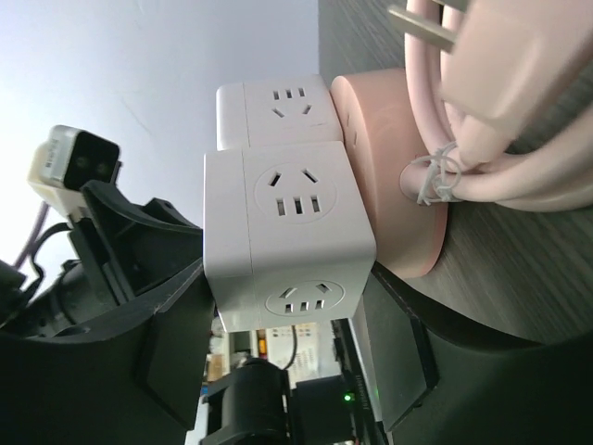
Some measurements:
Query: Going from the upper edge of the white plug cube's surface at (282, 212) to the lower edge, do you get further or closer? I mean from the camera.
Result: Closer
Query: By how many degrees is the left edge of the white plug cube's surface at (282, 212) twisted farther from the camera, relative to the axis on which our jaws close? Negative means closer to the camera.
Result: 1
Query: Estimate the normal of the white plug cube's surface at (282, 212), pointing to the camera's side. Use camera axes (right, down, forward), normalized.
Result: (-0.01, -0.58, -0.82)
